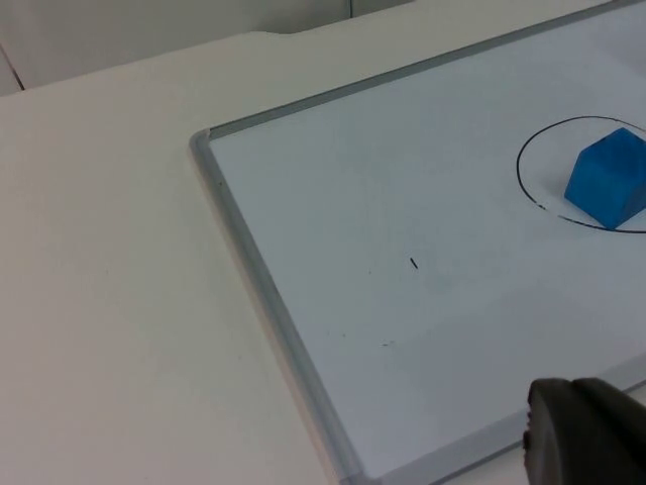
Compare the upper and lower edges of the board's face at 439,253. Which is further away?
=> The upper edge
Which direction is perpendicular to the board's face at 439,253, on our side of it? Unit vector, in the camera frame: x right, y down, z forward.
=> (-0.07, -0.66, -0.75)
